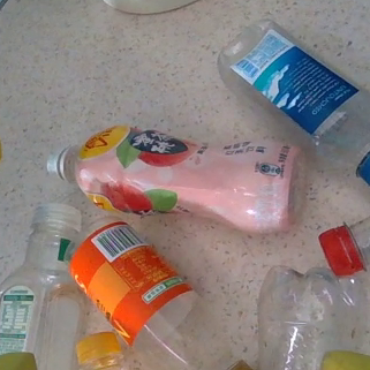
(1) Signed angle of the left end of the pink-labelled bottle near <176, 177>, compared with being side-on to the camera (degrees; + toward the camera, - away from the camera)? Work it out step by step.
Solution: Ends: left <47, 160>; right <305, 194>
Axis, right to left (right, down, forward): [-0.91, -0.12, 0.40]
Result: -27
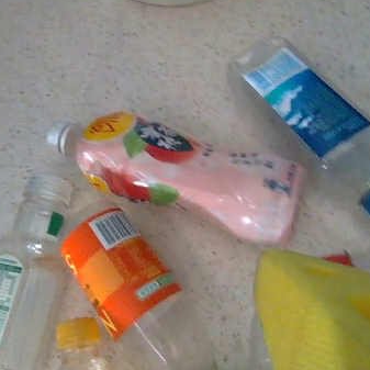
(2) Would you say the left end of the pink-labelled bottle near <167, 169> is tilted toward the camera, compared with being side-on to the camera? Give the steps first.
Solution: Ends: left <49, 129>; right <297, 212>
Axis, right to left (right, down, forward): [-0.92, -0.31, 0.25]
Result: No.
